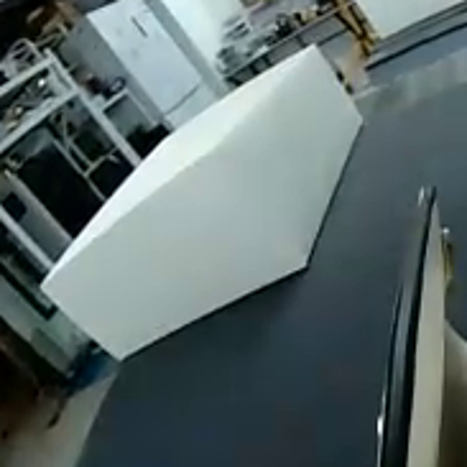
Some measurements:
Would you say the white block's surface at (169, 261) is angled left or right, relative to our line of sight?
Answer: Left
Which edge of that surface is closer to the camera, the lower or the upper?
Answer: Upper
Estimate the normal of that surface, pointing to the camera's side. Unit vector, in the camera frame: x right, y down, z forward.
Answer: x=-0.33, y=0.50, z=-0.80
